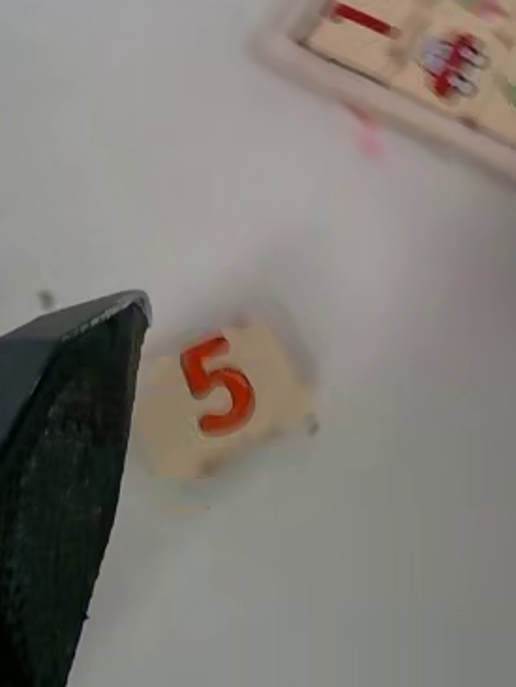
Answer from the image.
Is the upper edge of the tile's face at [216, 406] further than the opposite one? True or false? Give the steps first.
Normal (right, down, forward): [0.10, -0.33, -0.94]
Result: True
